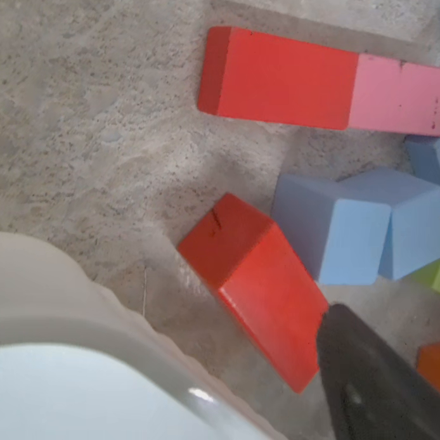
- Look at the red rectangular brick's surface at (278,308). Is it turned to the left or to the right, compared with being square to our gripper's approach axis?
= right
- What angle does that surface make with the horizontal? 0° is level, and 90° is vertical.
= 2°
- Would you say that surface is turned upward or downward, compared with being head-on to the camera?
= down
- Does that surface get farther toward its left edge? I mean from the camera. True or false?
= false
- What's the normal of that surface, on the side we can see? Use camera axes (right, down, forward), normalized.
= x=0.55, y=0.35, z=-0.76
